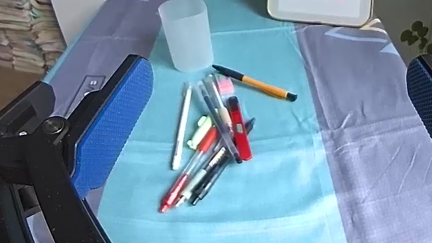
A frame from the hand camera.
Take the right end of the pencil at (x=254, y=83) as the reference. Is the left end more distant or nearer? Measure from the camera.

More distant.

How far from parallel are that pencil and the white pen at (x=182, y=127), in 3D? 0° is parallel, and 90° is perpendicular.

59°.

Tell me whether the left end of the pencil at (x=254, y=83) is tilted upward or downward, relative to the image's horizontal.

Upward.

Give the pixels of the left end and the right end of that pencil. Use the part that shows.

(x=212, y=65) and (x=296, y=99)

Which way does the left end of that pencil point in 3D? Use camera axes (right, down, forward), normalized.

x=-0.82, y=-0.42, z=0.39

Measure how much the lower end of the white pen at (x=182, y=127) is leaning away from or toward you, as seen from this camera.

Toward me by 40°.

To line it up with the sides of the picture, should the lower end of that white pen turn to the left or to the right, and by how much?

Turn it to the right by 10°.

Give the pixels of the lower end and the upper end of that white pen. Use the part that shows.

(x=175, y=170) and (x=189, y=83)

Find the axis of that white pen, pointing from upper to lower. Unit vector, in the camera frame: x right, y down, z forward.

x=-0.06, y=0.75, z=-0.66

